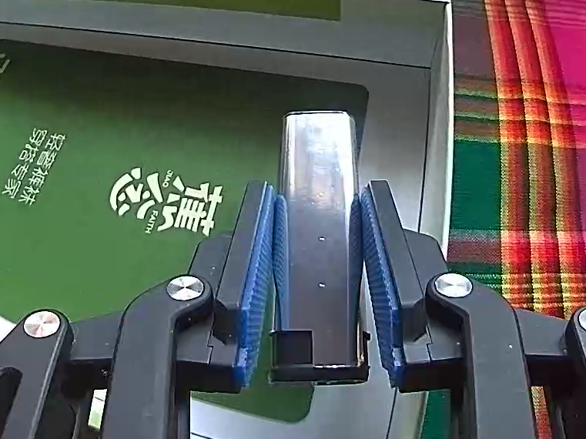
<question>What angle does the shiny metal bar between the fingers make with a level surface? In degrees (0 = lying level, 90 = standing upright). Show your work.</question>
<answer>Ends: upper <317, 111>; lower <323, 384>
Axis, lower to upper (right, down, forward): (0.01, -0.95, 0.32)
Up: (-0.07, -0.38, -0.92)
Result: 4°.</answer>
